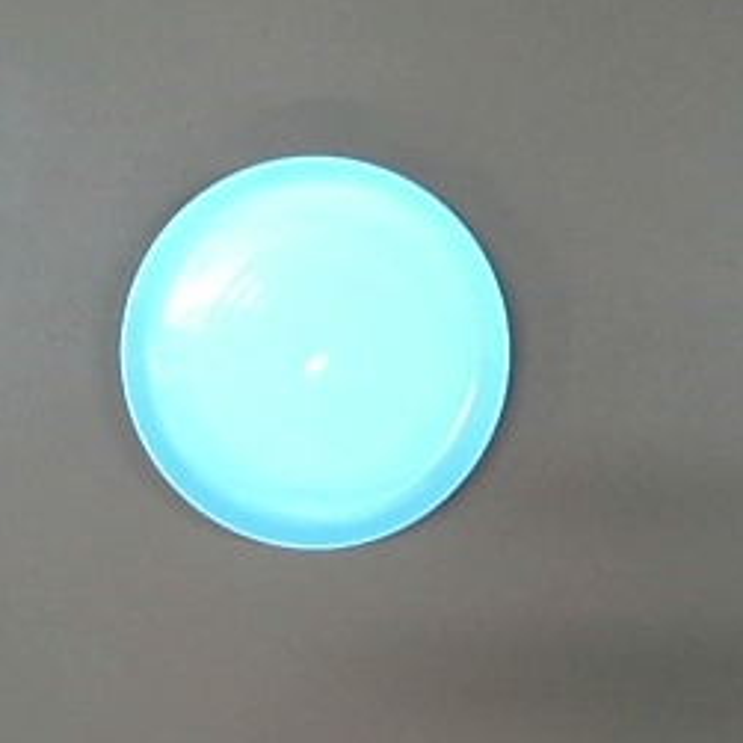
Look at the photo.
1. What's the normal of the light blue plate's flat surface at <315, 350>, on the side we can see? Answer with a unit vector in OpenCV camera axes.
x=0.01, y=0.05, z=-1.00
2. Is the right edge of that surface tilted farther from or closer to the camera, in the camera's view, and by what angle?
2 degrees closer
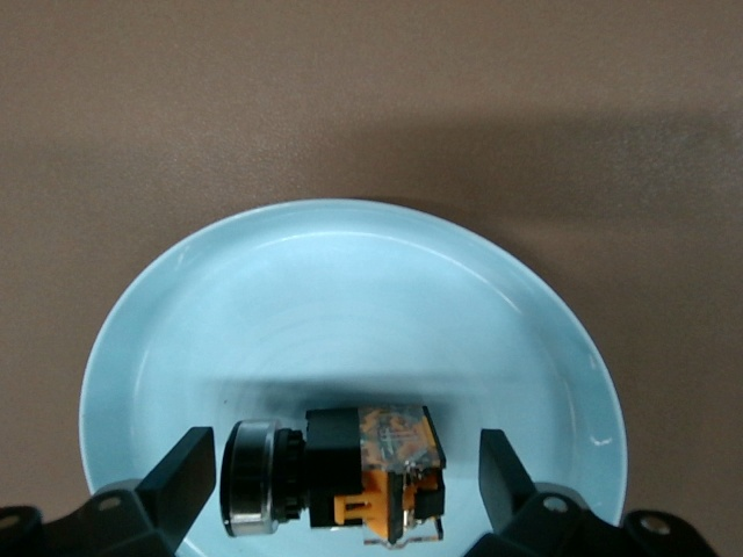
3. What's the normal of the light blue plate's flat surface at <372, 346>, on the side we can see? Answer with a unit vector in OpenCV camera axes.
x=-0.13, y=0.29, z=-0.95
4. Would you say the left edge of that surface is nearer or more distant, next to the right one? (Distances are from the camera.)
more distant
